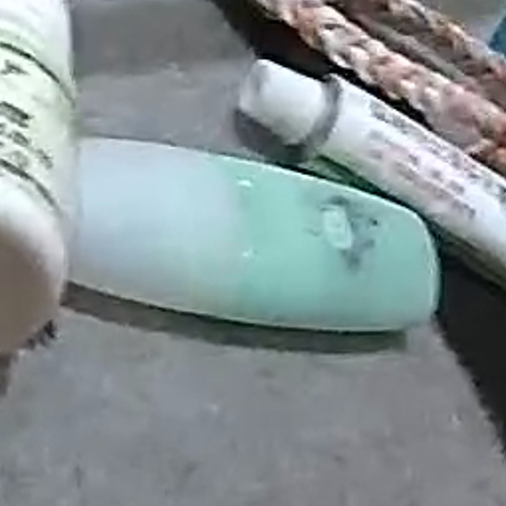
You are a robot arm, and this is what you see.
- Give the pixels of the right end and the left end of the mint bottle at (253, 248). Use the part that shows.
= (441, 290) and (62, 205)
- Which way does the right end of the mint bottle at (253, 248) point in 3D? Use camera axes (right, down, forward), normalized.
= [0.78, 0.18, 0.60]
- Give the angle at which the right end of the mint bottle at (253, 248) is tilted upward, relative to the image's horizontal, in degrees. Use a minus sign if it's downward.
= -13
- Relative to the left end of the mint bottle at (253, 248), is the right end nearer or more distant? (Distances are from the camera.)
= More distant
